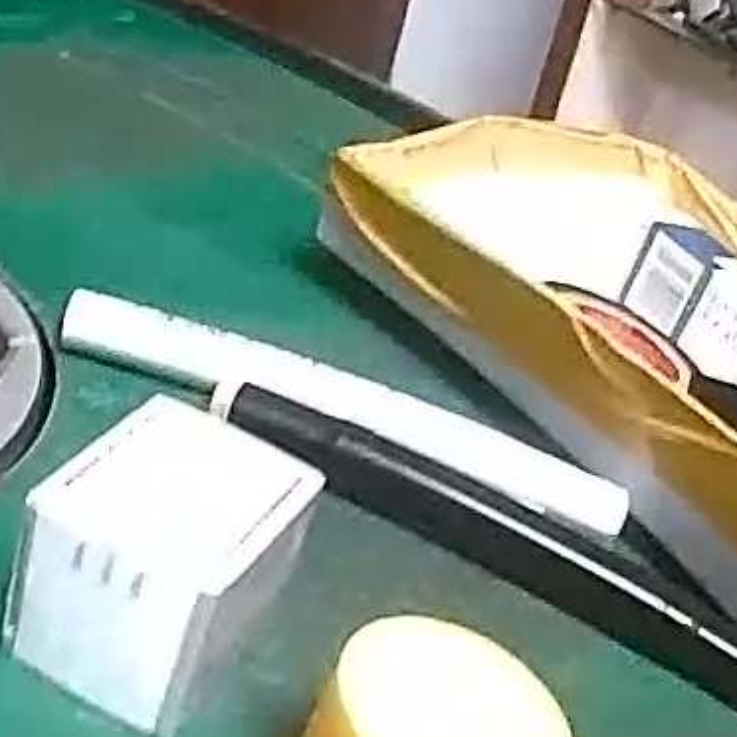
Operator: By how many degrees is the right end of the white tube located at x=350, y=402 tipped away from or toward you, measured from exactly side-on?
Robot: away from me by 6°
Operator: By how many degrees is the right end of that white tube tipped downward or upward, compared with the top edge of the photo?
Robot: downward by 20°
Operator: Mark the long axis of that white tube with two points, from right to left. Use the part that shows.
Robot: x=627, y=517 and x=64, y=311
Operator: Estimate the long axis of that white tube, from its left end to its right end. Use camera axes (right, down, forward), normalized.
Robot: (0.94, 0.32, 0.10)
